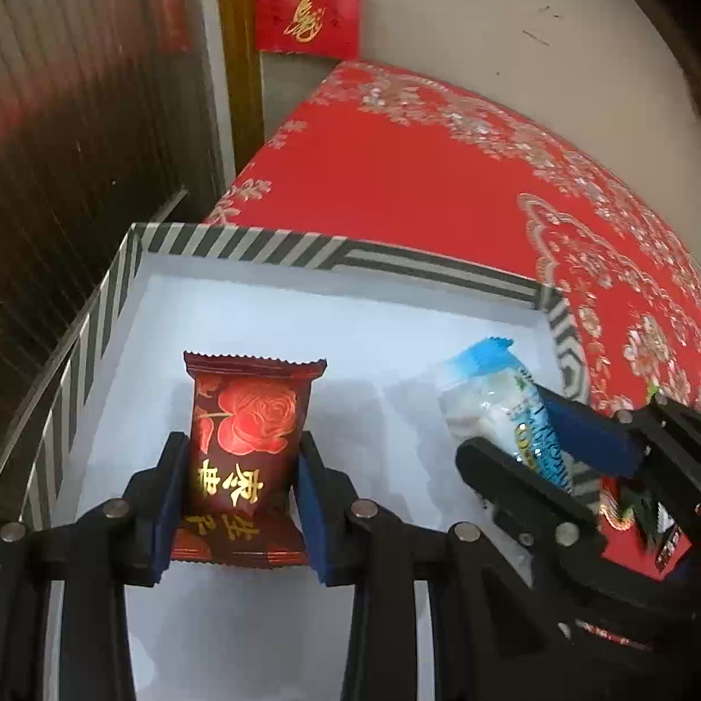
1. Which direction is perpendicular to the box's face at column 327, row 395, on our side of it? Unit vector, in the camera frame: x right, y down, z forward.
x=0.22, y=-0.44, z=-0.87
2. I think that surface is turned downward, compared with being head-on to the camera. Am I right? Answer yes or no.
No
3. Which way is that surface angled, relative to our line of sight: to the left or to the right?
To the right
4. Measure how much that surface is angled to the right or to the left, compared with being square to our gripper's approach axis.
6° to the left
